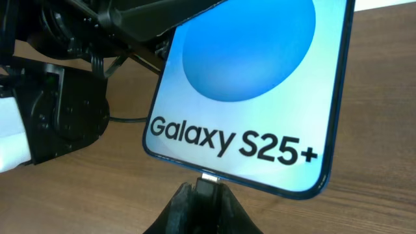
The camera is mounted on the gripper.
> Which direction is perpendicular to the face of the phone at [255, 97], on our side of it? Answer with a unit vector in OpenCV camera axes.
[-0.48, -0.26, -0.84]
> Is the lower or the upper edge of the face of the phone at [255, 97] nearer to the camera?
lower
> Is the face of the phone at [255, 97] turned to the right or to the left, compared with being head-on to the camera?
left
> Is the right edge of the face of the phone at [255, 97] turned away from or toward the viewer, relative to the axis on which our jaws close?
toward
